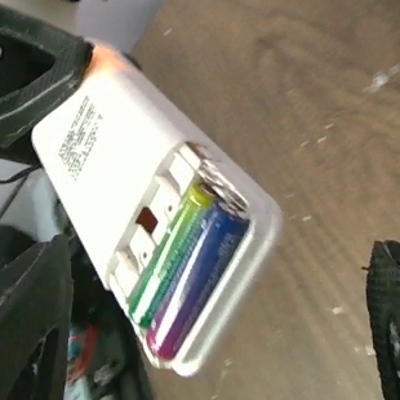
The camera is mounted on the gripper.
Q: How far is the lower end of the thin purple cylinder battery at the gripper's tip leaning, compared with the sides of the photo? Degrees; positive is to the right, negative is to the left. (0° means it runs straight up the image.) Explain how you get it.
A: Ends: lower <155, 355>; upper <236, 206>
Result: -28
